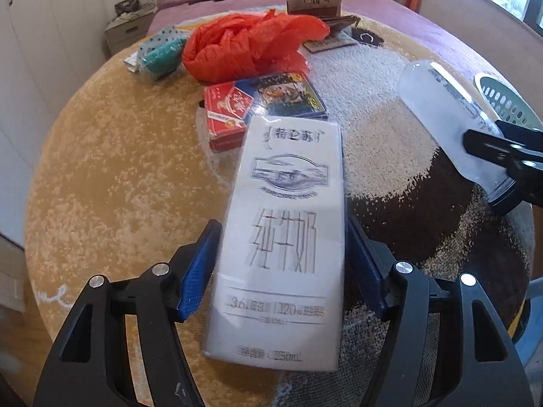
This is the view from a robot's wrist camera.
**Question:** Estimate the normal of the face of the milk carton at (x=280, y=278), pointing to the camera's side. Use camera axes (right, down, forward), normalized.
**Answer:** x=-0.03, y=-0.47, z=-0.88

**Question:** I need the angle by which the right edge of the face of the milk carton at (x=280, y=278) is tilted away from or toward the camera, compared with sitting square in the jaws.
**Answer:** 0°.

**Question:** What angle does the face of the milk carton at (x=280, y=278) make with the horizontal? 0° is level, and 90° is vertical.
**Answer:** 5°.

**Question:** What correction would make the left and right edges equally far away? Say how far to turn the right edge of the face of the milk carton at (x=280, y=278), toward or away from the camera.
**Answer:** 0°.

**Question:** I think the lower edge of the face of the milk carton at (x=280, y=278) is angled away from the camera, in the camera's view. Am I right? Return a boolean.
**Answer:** False

